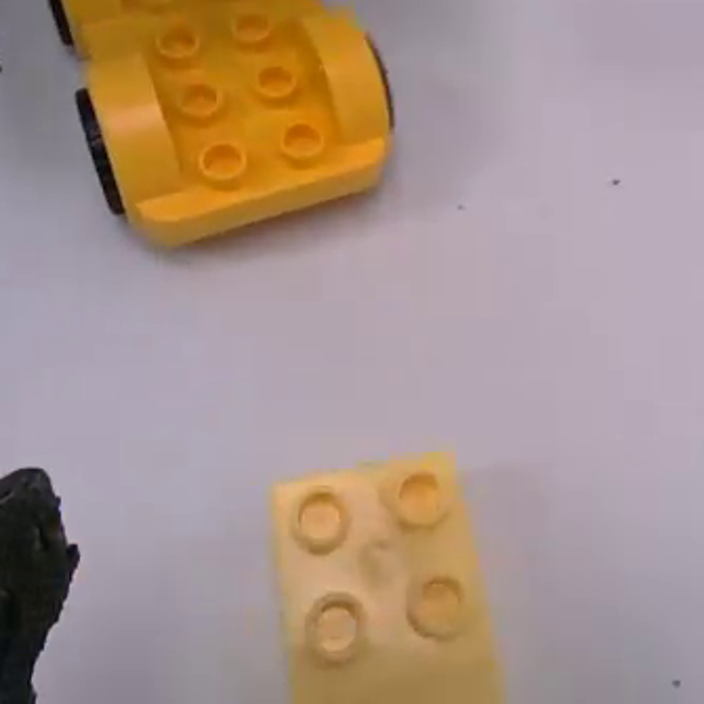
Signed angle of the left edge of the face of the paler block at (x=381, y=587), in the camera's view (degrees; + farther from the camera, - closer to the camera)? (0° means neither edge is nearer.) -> -6
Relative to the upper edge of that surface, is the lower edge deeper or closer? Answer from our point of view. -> closer
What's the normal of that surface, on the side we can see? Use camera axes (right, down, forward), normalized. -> (0.07, -0.40, -0.91)
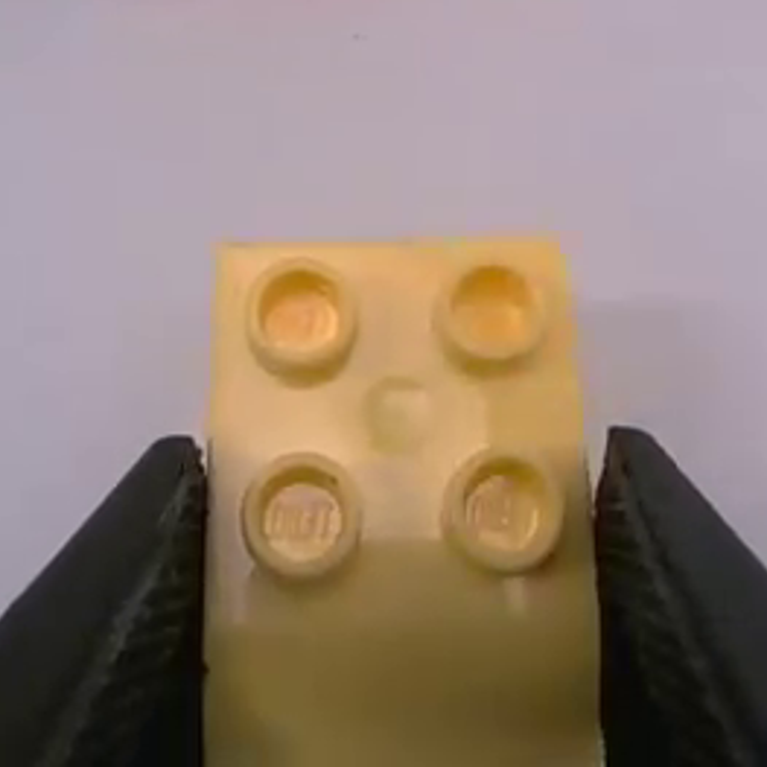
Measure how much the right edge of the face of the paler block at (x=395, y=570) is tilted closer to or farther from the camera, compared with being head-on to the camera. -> farther by 3 deg
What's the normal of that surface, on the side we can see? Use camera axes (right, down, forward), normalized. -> (0.05, -0.15, -0.99)
